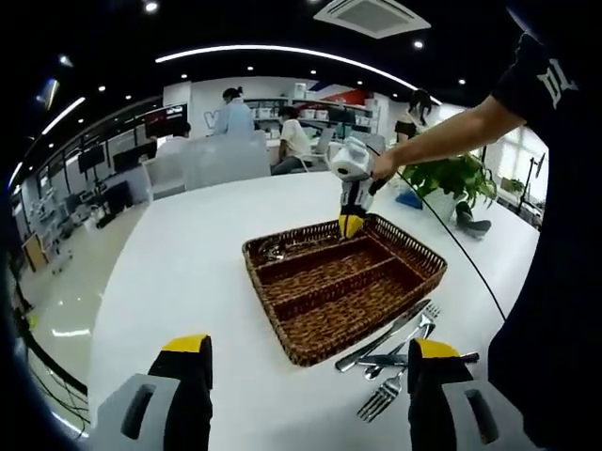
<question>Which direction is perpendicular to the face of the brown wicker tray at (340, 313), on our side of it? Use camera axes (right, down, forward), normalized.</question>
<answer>(0.01, -0.86, -0.51)</answer>
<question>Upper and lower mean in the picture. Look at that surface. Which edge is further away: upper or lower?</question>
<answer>The upper edge.</answer>
